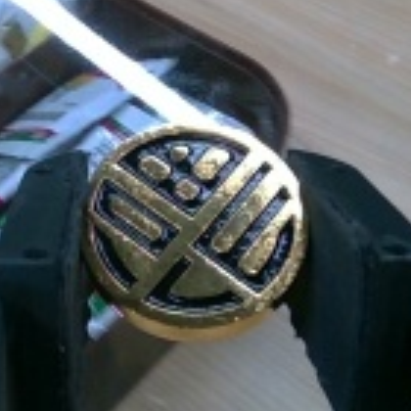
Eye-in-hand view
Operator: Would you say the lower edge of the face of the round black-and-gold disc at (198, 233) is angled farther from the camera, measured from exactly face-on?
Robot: No.
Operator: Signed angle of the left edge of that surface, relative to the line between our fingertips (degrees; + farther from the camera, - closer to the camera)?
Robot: 4
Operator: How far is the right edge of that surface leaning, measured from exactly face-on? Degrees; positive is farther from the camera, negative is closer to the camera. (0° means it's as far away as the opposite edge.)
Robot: 2
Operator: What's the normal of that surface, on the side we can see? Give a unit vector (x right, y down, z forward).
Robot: x=0.05, y=-0.45, z=-0.89
